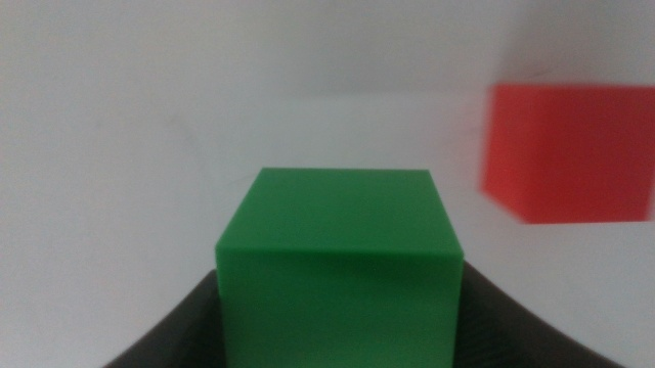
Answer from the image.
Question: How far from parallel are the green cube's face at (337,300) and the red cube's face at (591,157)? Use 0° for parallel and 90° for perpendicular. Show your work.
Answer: Normal (right, down, forward): x=0.00, y=0.22, z=-0.98
Other normal: x=-0.01, y=0.23, z=-0.97
Result: 1 degree

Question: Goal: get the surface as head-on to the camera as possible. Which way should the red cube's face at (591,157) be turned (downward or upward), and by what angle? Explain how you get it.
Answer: Normal (right, down, forward): x=-0.01, y=0.23, z=-0.97
Result: turn it 12 degrees upward

